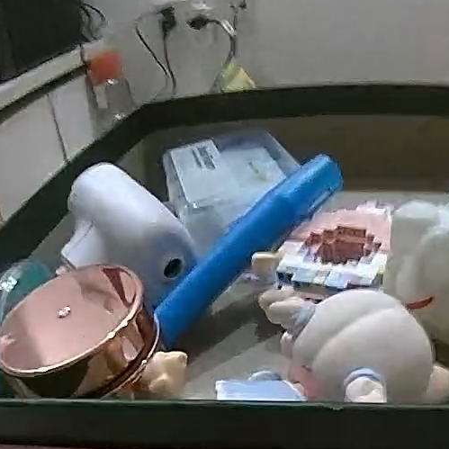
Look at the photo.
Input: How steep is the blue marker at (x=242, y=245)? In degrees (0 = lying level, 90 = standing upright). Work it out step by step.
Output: Ends: right (x=335, y=161); left (x=156, y=334)
Axis, left to right (right, down, forward): (0.69, -0.65, 0.31)
Up: (-0.19, -0.87, -0.45)
Result: 17 deg.
